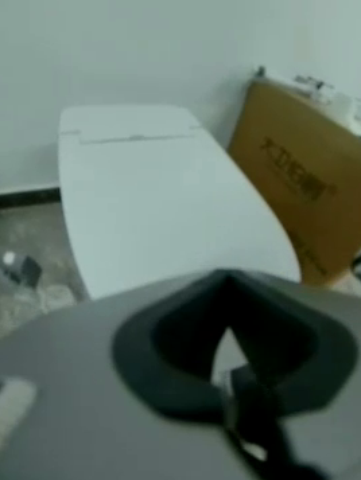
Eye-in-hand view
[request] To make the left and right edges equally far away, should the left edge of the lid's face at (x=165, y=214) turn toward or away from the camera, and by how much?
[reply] Turn it 8° away from the camera
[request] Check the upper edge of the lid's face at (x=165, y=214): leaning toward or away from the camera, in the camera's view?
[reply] Away from the camera
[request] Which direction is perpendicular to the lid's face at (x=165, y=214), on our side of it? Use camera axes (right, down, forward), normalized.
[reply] (0.15, -0.50, -0.85)
